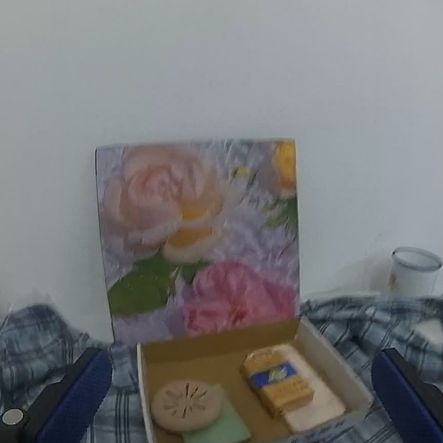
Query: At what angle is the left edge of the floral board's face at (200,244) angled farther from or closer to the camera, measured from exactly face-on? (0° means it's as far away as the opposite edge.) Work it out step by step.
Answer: Normal (right, down, forward): [0.18, 0.02, -0.98]
Result: Closer to the camera by 7°.
